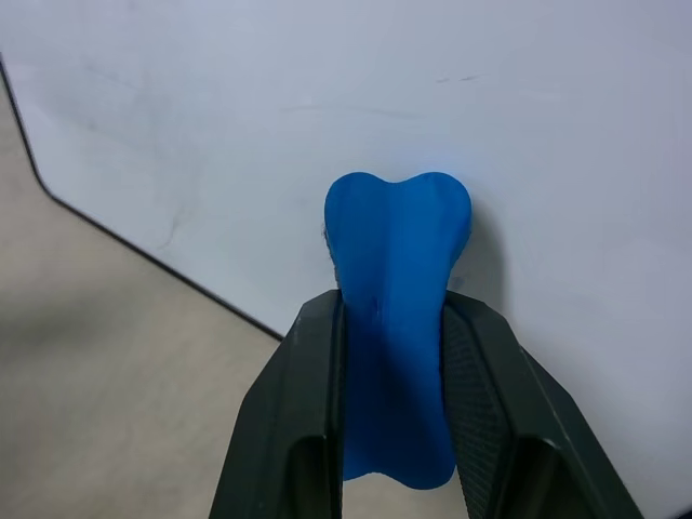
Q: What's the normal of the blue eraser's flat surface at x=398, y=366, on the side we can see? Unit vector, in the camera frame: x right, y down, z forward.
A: x=-0.19, y=0.05, z=-0.98
